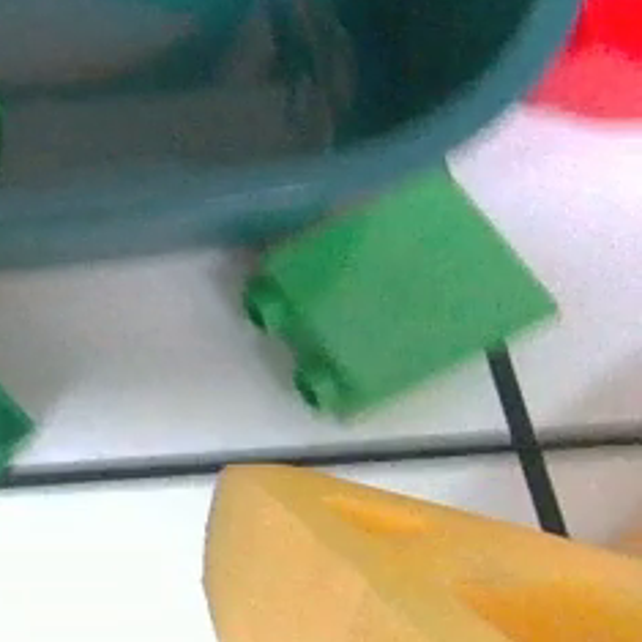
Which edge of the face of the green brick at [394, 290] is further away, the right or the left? Right.
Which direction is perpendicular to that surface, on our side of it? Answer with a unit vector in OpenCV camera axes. [0.26, -0.22, -0.94]
